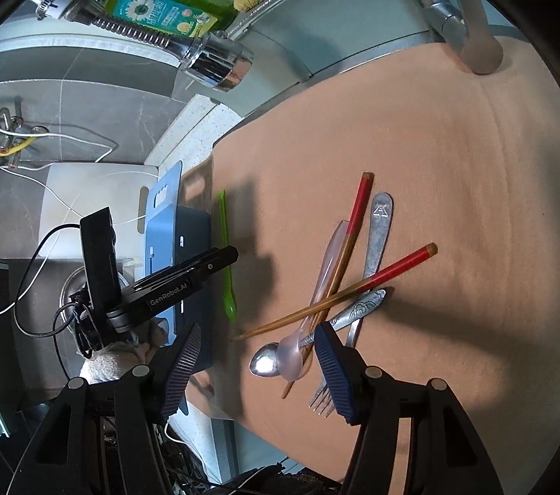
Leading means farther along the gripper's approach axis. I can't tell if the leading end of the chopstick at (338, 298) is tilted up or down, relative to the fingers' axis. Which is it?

down

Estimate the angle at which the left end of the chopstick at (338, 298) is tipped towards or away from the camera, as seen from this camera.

away by 39°

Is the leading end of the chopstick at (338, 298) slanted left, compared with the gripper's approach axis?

yes

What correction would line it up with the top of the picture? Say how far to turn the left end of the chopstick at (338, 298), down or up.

turn it up by 25°

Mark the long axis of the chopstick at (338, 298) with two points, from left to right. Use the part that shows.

(234, 340) and (437, 246)

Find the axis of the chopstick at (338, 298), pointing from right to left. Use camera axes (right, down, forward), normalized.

[-0.64, 0.48, 0.59]

